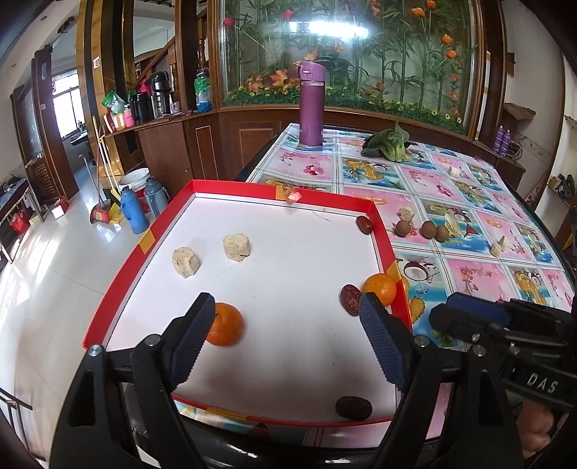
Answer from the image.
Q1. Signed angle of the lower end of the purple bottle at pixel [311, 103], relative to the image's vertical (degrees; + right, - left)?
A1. -2

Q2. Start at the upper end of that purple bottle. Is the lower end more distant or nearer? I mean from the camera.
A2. More distant.

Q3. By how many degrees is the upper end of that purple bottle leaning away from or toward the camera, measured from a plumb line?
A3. Toward by 1°.

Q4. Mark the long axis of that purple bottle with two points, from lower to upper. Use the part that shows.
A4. [310, 146] and [312, 61]

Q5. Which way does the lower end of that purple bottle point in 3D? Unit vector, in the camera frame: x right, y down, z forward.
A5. (0.00, 0.74, 0.67)

